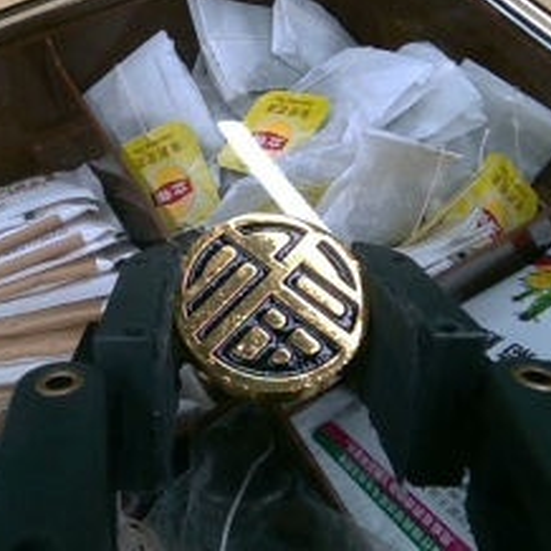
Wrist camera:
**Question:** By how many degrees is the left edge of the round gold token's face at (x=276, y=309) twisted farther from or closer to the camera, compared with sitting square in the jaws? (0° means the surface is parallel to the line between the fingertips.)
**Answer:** Farther by 3 degrees.

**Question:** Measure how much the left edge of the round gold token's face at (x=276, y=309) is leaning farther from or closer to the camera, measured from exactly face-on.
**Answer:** Closer by 3 degrees.

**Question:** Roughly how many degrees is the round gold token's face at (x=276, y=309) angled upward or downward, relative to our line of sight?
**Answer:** Up by 23 degrees.

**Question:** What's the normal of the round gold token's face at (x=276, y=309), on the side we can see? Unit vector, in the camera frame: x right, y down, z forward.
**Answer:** (0.04, -0.45, -0.89)

